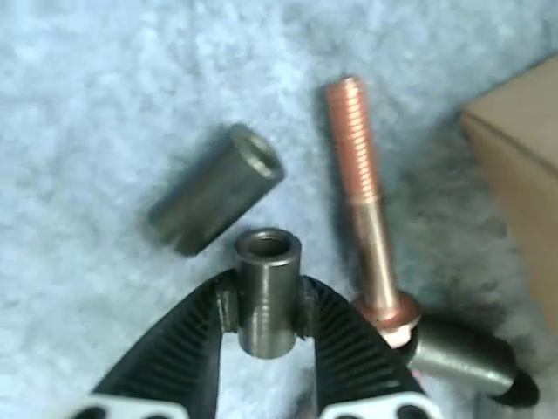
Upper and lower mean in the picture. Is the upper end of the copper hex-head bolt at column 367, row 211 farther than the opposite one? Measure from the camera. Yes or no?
no
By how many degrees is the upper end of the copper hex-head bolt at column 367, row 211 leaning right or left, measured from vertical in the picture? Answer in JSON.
{"direction": "left", "degrees": 10}
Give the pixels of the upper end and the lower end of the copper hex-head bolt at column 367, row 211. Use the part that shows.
column 343, row 78 and column 391, row 347
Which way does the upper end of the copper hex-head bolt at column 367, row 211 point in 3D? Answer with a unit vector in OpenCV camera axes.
(-0.25, -0.89, -0.39)
